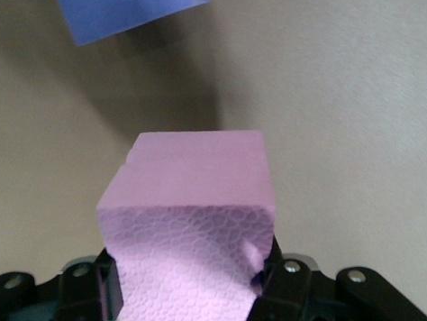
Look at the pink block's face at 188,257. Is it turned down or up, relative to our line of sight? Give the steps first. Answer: Normal (right, down, forward): [-0.03, 0.48, -0.88]
Result: down
